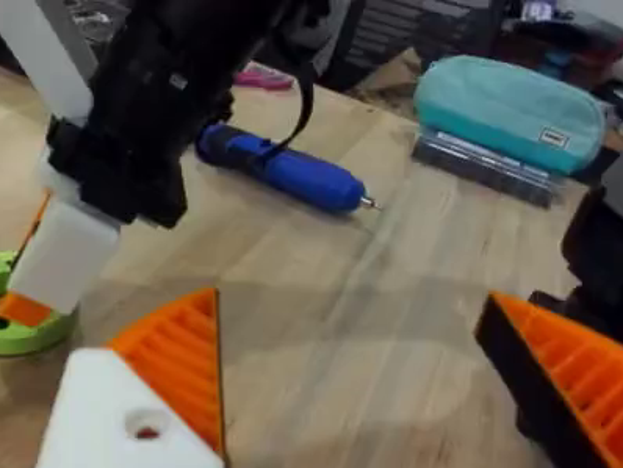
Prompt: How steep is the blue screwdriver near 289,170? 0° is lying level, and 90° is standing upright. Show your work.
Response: Ends: right 380,206; left 199,135
Axis, left to right (right, down, forward): x=0.89, y=0.39, z=-0.24
Up: x=0.29, y=-0.82, z=-0.49
Result: 3°

